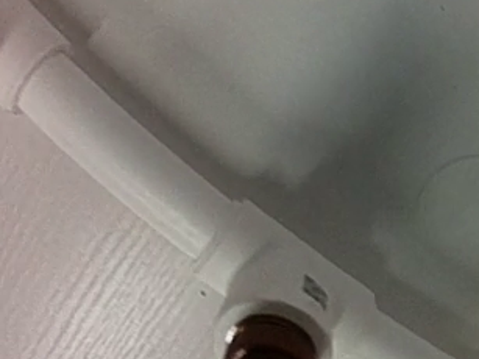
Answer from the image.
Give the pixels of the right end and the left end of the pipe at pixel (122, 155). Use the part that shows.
(215, 235) and (34, 70)
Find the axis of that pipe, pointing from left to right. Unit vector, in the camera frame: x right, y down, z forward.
x=0.78, y=0.63, z=0.03
